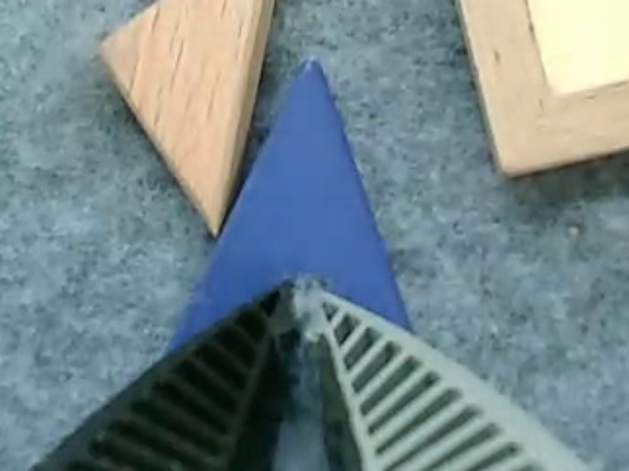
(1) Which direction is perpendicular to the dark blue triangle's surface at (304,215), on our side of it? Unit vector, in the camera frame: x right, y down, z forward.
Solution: (-0.16, -0.02, -0.99)
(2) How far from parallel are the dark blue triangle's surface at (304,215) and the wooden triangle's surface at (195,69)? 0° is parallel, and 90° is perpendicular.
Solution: 2 deg.
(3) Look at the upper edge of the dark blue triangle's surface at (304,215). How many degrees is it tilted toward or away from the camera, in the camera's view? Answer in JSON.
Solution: {"direction": "away", "degrees": 2}
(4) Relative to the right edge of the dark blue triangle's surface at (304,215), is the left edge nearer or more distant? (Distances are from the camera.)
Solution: More distant.
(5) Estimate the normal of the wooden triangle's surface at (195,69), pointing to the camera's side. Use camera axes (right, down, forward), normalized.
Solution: (-0.15, 0.01, -0.99)
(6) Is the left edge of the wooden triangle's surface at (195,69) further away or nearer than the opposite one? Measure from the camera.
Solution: Further away.
